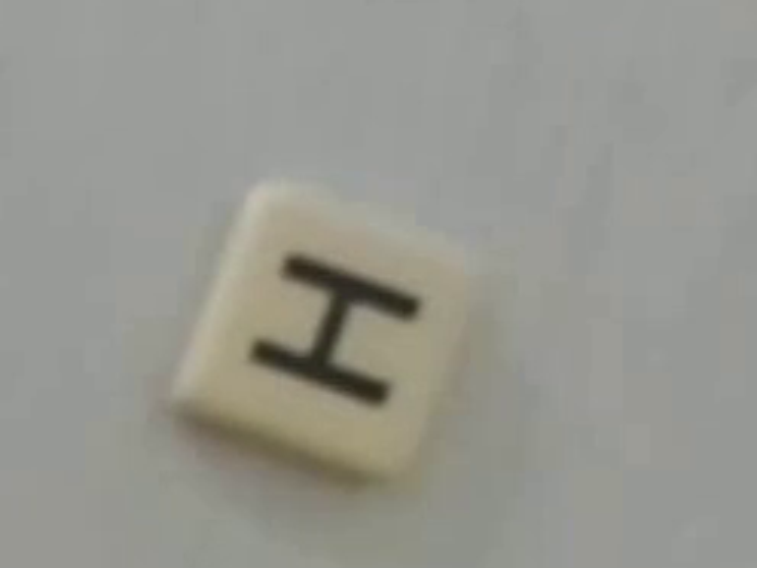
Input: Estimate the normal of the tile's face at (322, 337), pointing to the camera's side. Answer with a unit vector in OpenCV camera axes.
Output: (0.40, -0.16, -0.90)
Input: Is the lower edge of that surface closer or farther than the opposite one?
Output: closer
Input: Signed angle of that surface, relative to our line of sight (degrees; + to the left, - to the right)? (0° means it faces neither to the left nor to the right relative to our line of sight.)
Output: -23
